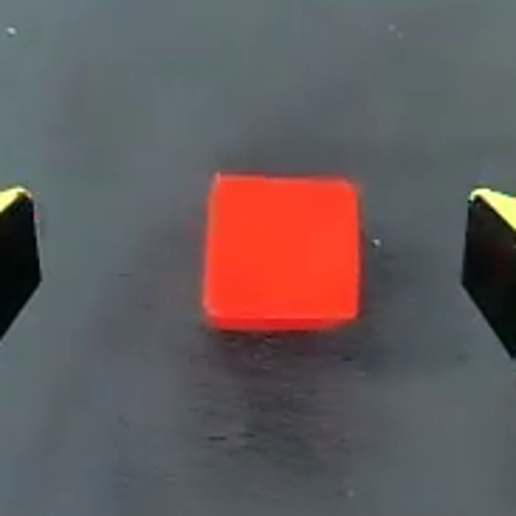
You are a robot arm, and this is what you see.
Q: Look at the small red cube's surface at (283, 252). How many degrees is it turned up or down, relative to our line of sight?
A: up by 11 deg
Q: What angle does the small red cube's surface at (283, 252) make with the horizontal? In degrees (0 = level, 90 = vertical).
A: 2 deg
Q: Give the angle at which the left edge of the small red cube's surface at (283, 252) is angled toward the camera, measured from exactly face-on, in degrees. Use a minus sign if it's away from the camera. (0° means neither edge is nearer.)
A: 6
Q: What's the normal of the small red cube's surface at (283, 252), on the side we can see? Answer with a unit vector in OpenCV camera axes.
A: (0.06, -0.18, -0.98)
